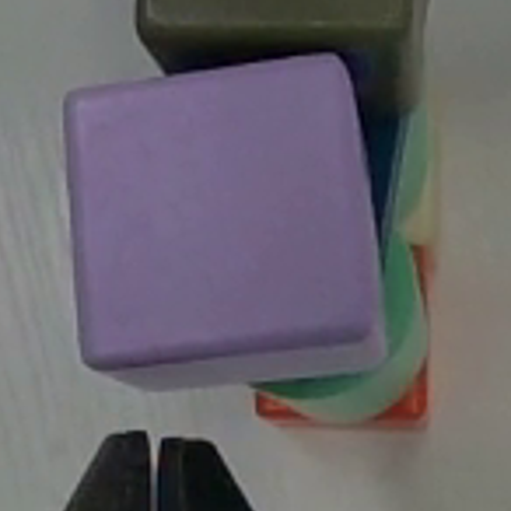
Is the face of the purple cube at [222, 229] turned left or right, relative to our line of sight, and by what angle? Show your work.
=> Normal (right, down, forward): (-0.11, -0.19, -0.98)
Result: 8° left.
